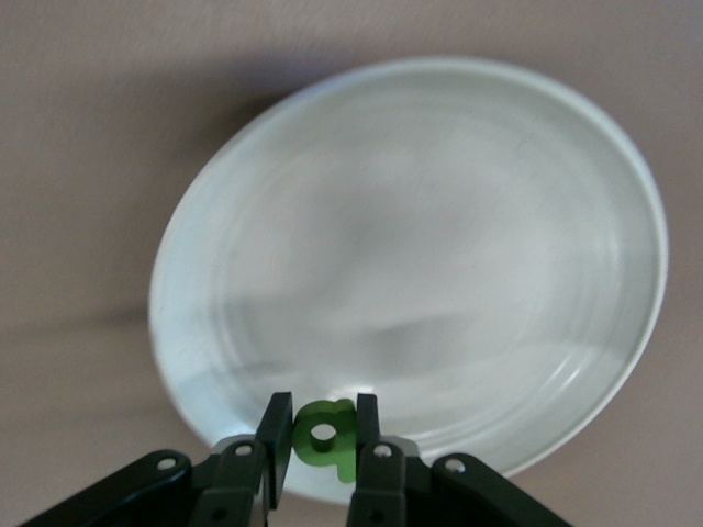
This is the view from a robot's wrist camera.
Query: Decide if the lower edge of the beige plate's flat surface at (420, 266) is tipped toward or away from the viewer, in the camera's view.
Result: Away from the viewer
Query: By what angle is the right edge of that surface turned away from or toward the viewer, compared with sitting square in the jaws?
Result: 3 degrees away from the viewer
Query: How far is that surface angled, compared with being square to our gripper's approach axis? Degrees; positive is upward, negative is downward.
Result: -19
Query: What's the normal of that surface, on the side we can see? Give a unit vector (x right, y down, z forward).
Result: (0.07, 0.43, -0.90)
